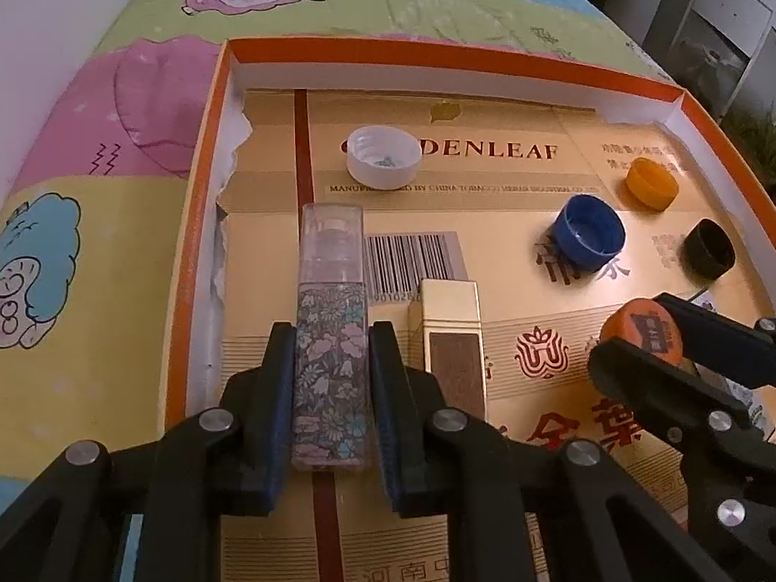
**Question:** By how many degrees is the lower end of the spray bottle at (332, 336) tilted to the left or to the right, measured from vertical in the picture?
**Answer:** 0°

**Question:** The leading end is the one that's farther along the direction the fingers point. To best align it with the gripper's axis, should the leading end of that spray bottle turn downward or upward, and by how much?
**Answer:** turn it 38° downward

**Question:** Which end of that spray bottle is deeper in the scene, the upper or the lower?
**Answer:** the upper end

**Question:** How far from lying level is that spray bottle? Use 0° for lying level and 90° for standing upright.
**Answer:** 3°

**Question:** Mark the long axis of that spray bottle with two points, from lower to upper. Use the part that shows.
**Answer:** (332, 469) and (332, 203)

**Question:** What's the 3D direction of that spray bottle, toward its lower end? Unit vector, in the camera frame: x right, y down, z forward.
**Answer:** x=0.07, y=0.88, z=-0.46

